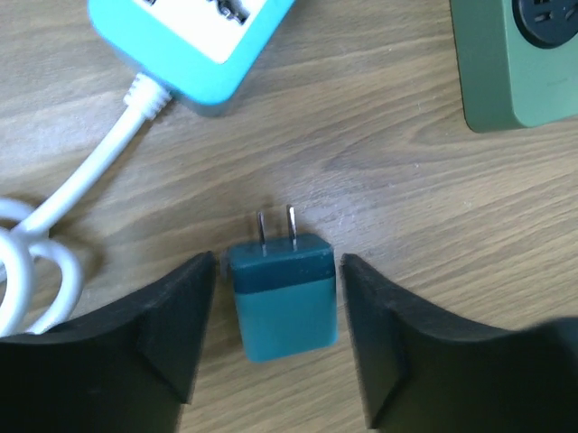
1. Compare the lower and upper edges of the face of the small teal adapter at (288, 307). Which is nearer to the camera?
the upper edge
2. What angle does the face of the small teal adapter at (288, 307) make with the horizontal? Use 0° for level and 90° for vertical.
1°
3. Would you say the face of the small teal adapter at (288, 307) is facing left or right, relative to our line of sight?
right
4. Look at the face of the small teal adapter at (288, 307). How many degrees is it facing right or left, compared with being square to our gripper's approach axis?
16° right
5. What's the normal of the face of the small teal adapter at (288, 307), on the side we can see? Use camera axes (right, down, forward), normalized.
[0.20, 0.17, -0.96]
